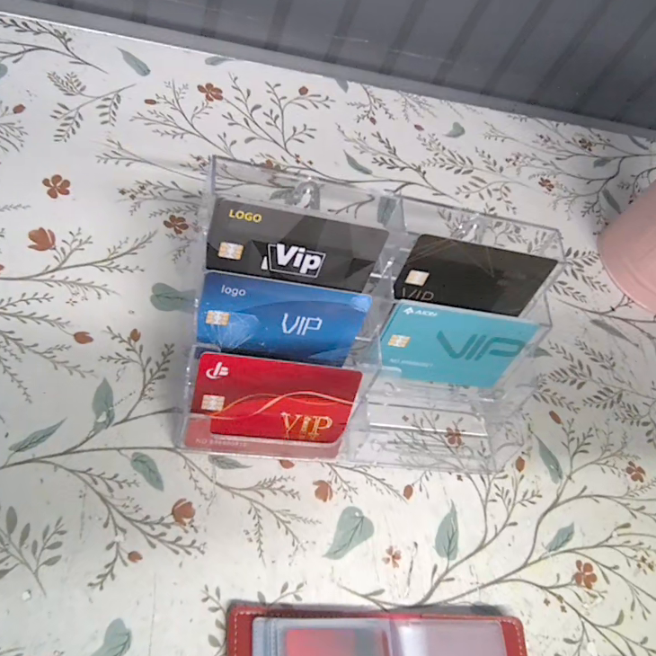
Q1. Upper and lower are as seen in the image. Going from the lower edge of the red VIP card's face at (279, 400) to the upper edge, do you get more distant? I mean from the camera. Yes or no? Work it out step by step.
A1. Normal (right, down, forward): x=0.23, y=0.48, z=-0.85
Result: no

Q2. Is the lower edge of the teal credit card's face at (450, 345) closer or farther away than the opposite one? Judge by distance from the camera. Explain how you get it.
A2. Normal (right, down, forward): x=0.13, y=0.73, z=-0.67
Result: farther away

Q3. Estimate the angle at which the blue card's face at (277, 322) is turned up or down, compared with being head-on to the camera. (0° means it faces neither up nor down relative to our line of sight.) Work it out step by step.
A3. Normal (right, down, forward): x=0.16, y=0.67, z=-0.72
Result: down by 42°

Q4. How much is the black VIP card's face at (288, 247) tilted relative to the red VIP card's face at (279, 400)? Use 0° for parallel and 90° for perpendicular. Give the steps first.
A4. Normal (right, down, forward): x=0.15, y=0.70, z=-0.70
Other normal: x=0.23, y=0.48, z=-0.85
Result: 16°

